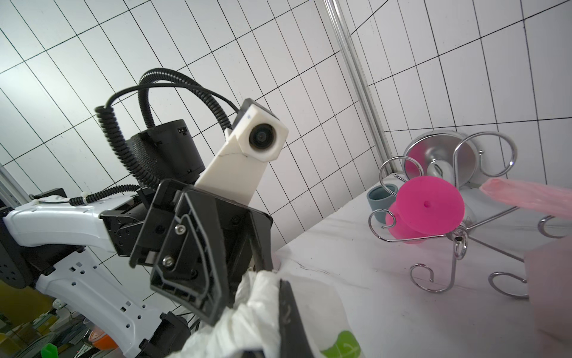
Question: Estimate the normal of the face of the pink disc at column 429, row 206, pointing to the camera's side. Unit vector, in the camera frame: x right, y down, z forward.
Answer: [-0.48, -0.17, -0.86]

